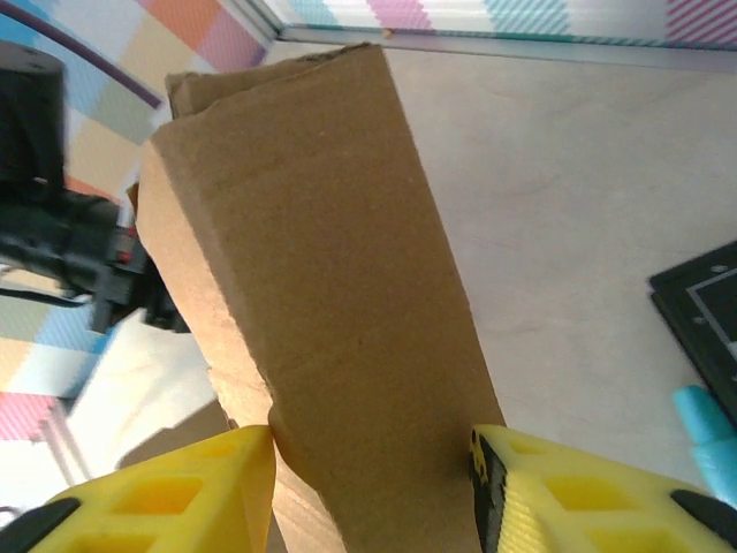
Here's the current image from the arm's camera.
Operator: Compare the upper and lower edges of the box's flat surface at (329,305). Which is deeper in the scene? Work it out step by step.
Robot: Normal (right, down, forward): x=0.39, y=0.12, z=-0.91
Result: The lower edge
